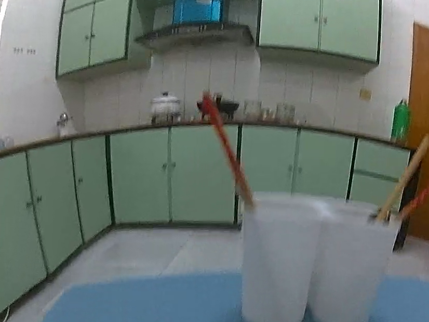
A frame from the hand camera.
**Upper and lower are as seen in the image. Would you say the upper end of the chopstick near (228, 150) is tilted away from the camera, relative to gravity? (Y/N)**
N

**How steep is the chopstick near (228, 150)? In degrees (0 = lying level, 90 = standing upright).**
66°.

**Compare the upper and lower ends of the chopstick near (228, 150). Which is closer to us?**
Upper.

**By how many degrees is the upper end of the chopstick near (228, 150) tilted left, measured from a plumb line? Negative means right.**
23

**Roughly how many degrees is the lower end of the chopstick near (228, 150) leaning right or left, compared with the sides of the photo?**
Right by 22°.

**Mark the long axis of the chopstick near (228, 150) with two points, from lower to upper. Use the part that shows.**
(252, 210) and (203, 92)

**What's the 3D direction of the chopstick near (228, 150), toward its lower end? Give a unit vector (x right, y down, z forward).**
(0.38, 0.90, 0.20)

